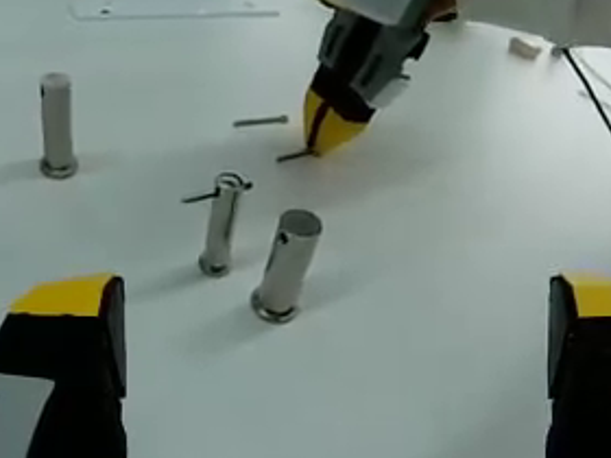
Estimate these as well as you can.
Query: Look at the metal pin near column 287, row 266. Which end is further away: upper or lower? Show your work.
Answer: Ends: upper column 304, row 210; lower column 269, row 321
Axis, lower to upper (right, down, forward): (0.23, -0.72, -0.66)
Result: The lower end
